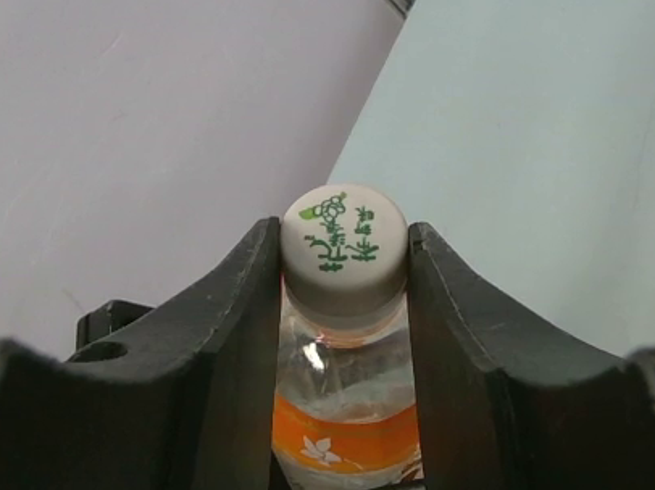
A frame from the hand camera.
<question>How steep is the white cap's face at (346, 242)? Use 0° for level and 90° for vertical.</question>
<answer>41 deg</answer>
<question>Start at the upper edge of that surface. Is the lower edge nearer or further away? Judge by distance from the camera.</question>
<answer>nearer</answer>
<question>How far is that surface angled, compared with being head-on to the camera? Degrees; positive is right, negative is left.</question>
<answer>-1</answer>
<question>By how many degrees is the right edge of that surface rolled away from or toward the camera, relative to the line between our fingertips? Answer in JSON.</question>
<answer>{"direction": "none", "degrees": 0}</answer>
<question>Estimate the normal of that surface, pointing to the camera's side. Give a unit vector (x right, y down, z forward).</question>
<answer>x=-0.04, y=-0.43, z=-0.90</answer>
